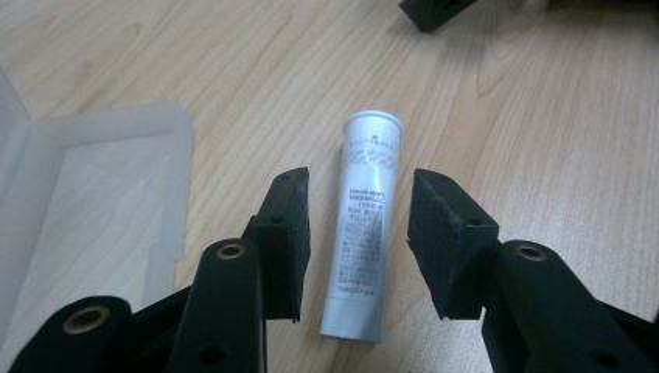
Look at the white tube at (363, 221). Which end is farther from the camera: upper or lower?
Upper

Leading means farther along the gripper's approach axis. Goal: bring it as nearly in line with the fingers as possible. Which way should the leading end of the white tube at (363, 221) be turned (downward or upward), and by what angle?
Turn it 47° down

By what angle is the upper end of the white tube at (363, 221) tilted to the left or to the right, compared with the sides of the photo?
4° right

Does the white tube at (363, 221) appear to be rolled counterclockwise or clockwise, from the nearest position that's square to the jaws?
CW

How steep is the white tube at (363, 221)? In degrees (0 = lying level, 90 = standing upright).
4°

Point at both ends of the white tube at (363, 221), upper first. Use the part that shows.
(372, 110) and (354, 339)

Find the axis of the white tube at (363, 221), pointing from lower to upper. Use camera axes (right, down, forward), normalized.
x=0.11, y=-0.90, z=0.41

